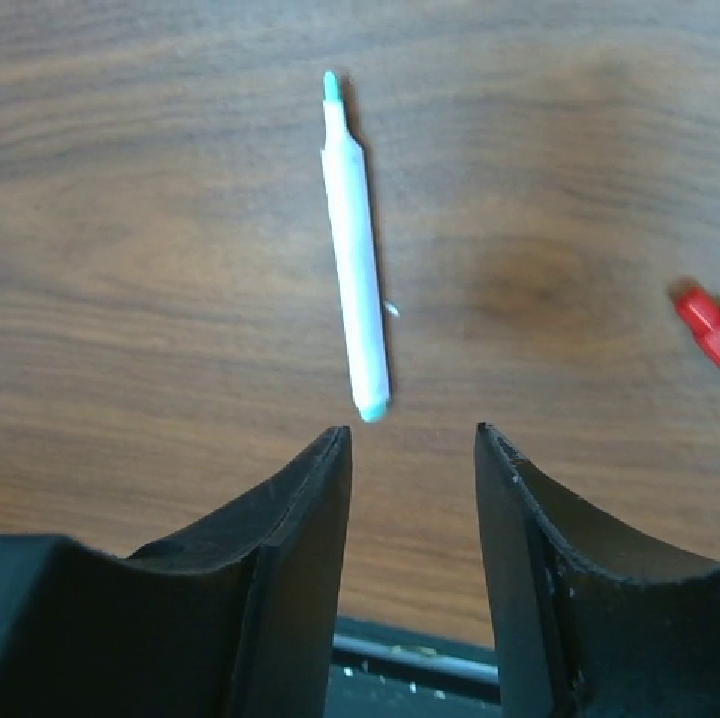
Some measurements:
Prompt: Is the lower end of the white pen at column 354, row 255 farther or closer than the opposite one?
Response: farther

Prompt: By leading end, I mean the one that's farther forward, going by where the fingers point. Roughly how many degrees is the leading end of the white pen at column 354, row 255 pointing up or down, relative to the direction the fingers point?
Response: 66° up

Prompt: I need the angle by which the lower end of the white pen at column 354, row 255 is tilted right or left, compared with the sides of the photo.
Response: 7° right

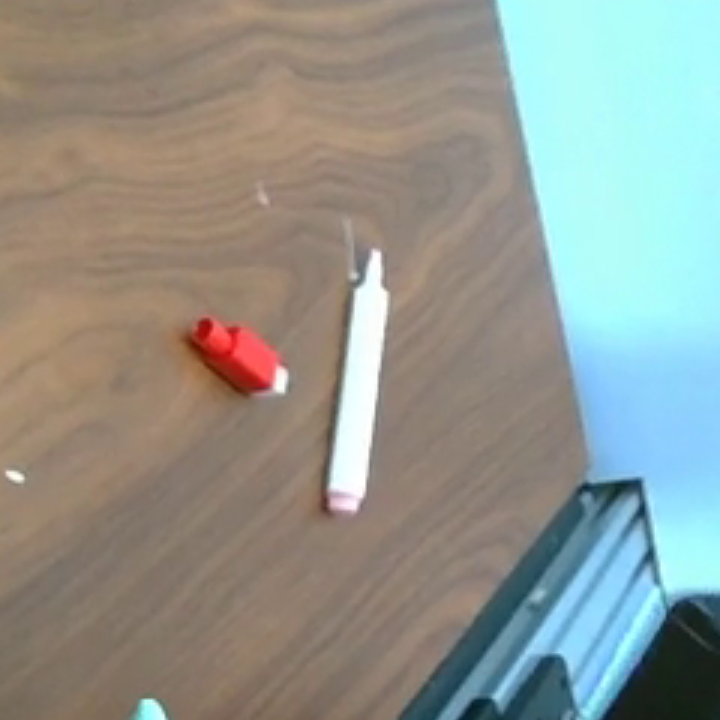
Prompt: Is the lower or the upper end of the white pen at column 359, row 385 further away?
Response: upper

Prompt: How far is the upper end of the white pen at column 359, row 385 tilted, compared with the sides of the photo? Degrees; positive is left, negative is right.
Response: -7

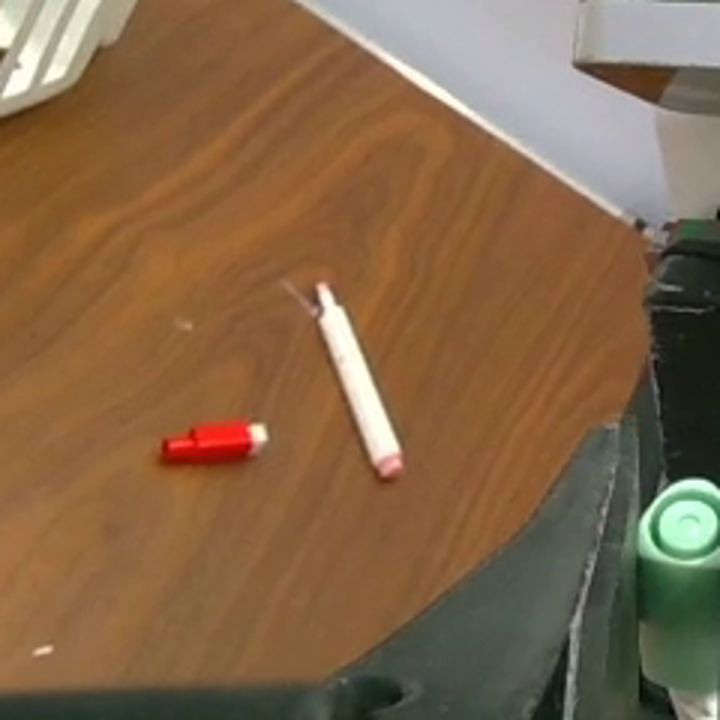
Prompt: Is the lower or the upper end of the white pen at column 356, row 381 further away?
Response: upper

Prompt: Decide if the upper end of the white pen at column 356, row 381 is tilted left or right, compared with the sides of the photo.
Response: left

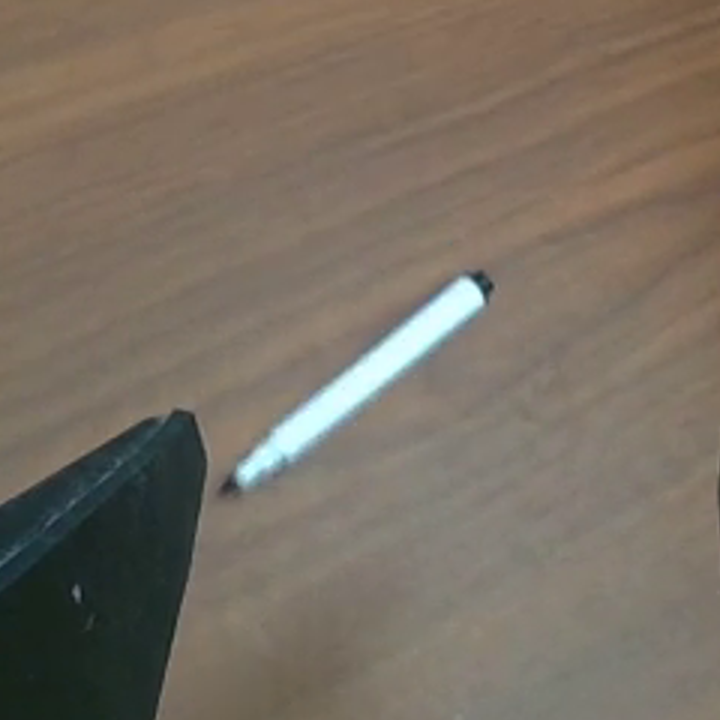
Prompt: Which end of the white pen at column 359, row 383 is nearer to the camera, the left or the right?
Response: left

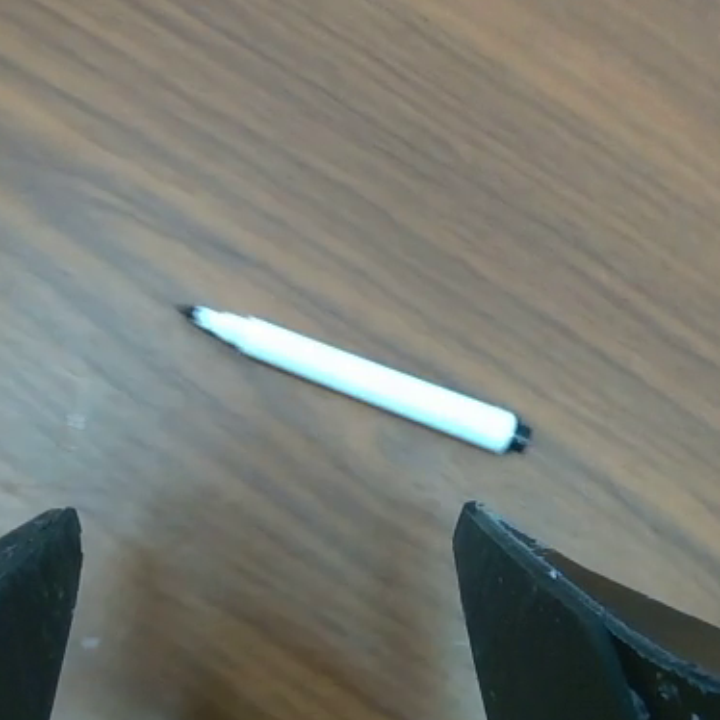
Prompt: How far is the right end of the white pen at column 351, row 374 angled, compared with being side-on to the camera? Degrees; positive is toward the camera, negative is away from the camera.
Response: -1

